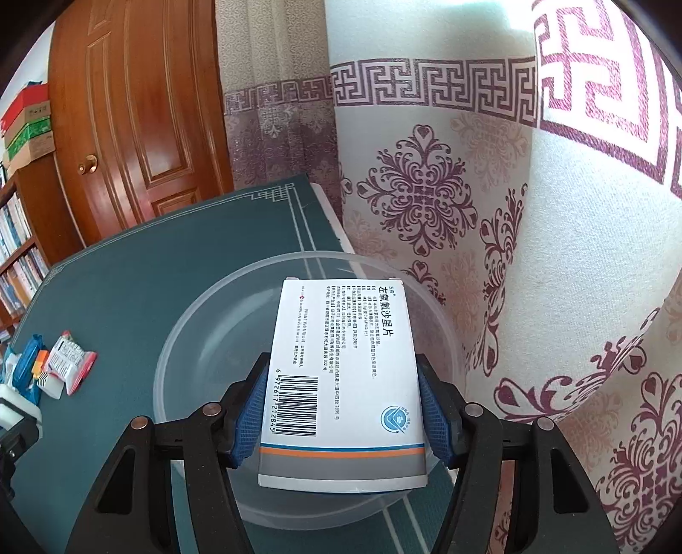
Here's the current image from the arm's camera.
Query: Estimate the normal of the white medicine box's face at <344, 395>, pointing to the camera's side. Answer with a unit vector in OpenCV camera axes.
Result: (-0.02, -0.66, -0.75)
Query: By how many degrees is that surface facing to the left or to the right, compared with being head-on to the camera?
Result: 0°
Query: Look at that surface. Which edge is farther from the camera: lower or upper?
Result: the upper edge
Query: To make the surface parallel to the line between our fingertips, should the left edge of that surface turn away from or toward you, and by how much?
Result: turn it 1° toward me
